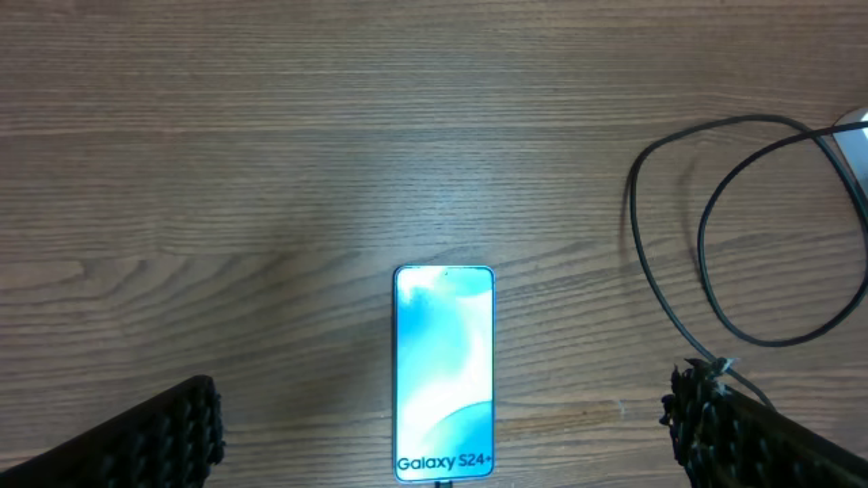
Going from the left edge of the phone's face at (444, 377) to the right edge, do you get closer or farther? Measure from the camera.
Farther
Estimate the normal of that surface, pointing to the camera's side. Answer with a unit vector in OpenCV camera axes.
x=0.14, y=-0.03, z=-0.99
